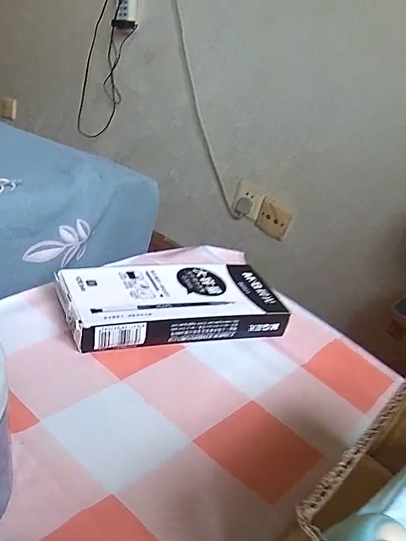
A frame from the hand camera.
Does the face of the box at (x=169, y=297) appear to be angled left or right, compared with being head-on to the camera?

right

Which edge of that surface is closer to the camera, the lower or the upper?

the lower edge

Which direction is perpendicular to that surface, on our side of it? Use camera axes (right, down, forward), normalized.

[0.24, -0.84, -0.49]

